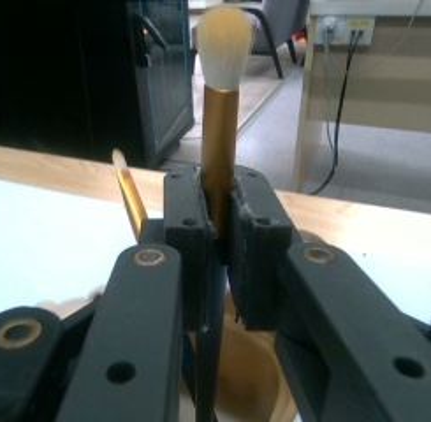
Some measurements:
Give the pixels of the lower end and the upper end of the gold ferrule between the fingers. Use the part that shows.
column 217, row 238 and column 220, row 86
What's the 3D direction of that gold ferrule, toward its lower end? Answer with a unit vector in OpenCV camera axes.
[-0.01, 0.95, 0.32]
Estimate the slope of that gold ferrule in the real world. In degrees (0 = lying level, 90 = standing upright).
76°.
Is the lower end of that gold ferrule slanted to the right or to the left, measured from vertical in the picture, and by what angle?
1° left.
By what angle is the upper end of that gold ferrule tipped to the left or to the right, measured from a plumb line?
1° left.
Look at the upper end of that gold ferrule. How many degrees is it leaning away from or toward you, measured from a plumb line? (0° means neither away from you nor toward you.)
14° away.
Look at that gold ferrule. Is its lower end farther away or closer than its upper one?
Farther away.
